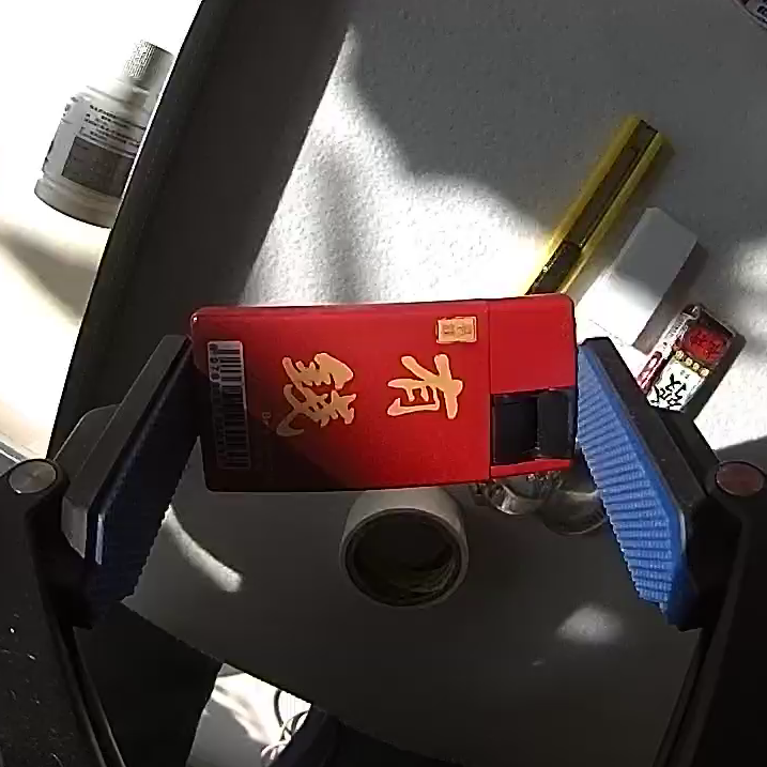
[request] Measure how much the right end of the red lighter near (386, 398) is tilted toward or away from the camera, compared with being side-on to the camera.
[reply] away by 1°
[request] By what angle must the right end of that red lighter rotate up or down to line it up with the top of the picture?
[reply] turn it down by 3°
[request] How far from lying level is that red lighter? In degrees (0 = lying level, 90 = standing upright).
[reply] 5°
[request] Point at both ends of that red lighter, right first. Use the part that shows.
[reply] (579, 381) and (192, 402)
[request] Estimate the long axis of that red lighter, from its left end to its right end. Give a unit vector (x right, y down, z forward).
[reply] (1.00, -0.06, 0.01)
